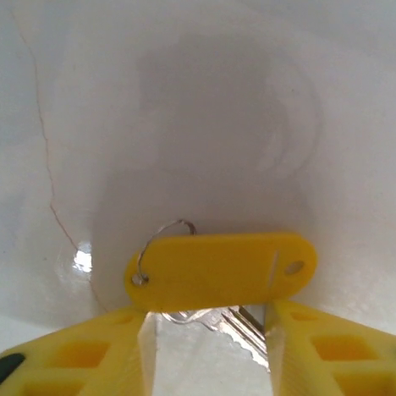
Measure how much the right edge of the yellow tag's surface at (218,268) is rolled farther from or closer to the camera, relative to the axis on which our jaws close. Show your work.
Normal (right, down, forward): (0.09, 0.28, -0.95)
Line between the fingertips: (1.00, -0.01, -0.04)
Result: farther by 7°
